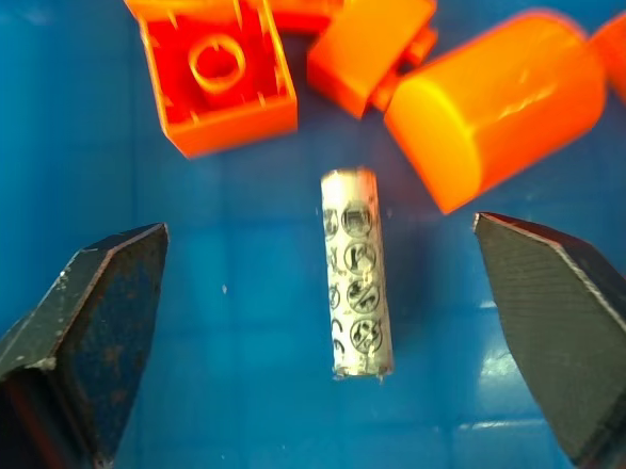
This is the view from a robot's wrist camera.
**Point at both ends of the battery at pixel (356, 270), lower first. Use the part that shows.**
(364, 377) and (347, 168)

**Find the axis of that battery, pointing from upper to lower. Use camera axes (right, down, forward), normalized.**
x=0.07, y=0.99, z=-0.09

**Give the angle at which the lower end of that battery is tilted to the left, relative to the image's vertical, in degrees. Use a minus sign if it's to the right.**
-5

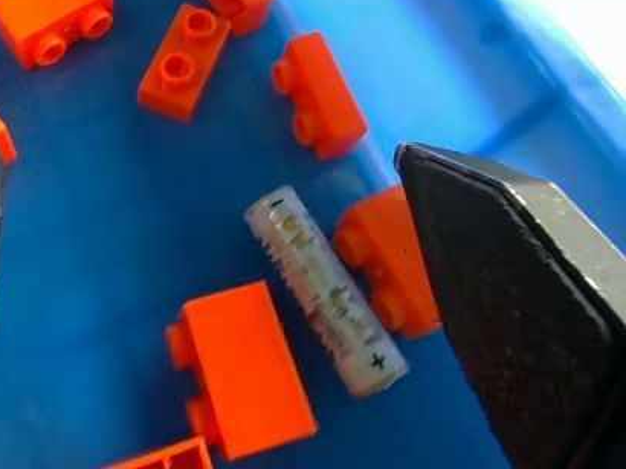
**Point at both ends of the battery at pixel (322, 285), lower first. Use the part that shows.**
(383, 388) and (267, 194)

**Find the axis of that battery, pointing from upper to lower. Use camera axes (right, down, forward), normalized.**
x=0.51, y=0.86, z=-0.07

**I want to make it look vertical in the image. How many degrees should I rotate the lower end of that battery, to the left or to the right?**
Turn it to the left by 31°

